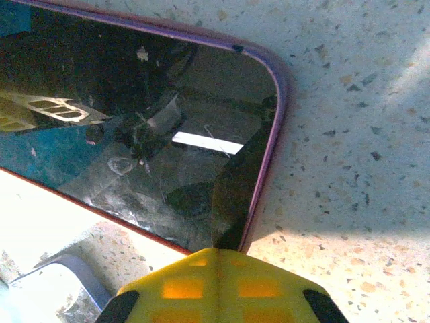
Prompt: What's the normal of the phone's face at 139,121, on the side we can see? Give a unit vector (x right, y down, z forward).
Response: x=-0.34, y=0.35, z=-0.87

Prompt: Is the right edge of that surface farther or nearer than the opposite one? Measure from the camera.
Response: nearer

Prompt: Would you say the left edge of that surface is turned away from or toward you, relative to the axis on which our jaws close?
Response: away

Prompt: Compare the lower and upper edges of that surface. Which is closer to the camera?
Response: the upper edge

